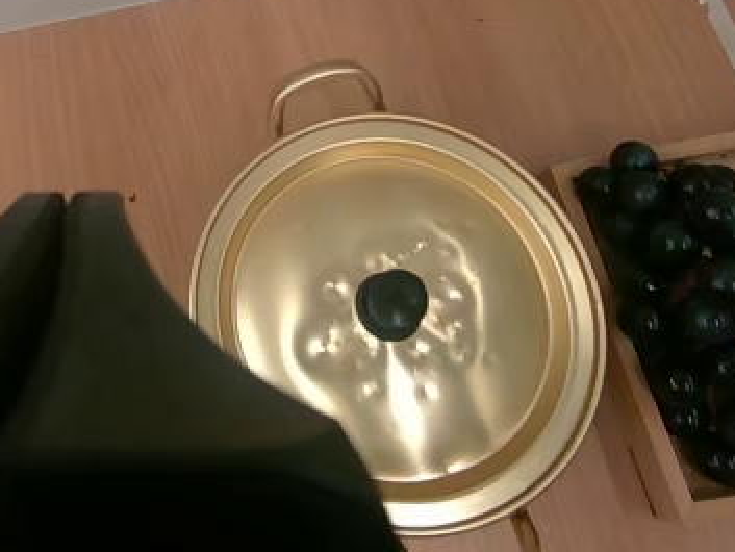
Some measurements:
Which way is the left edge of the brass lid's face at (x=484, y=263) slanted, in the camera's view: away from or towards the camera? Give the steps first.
Normal (right, down, forward): [0.09, -0.15, -0.98]
Result: Towards the camera
